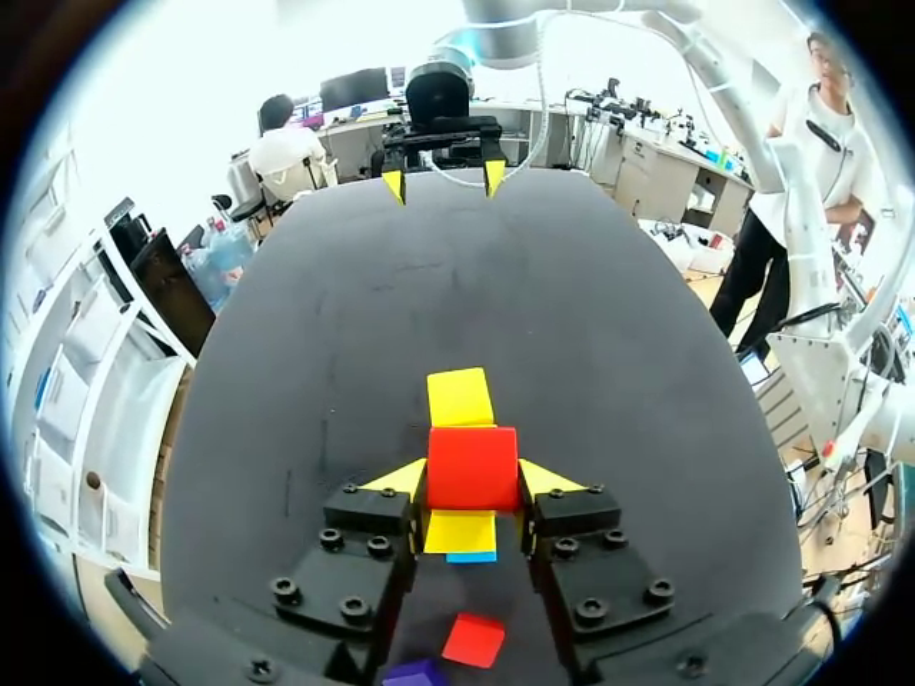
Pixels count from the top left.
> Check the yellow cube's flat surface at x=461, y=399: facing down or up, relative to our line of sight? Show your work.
Normal (right, down, forward): (-0.03, -0.59, -0.81)
Result: Up.
